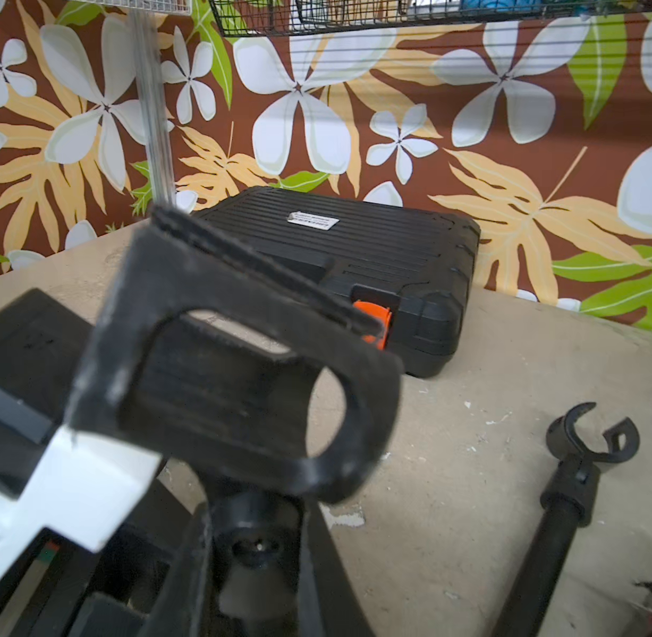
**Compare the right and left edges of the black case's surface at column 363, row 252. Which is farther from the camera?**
Right

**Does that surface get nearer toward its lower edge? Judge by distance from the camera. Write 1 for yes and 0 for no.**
1

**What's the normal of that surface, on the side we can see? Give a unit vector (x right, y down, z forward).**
x=0.10, y=-0.84, z=-0.54

